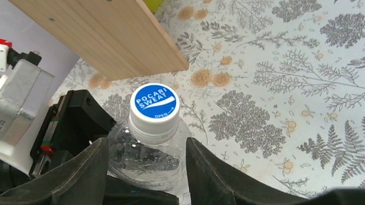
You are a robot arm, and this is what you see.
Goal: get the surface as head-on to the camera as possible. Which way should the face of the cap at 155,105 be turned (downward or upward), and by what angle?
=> Turn it 32° downward.
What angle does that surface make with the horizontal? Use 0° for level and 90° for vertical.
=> 31°.
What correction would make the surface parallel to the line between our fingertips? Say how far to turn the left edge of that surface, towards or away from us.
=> Turn it 1° away from us.
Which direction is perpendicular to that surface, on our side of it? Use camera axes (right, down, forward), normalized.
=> (0.11, -0.54, -0.83)
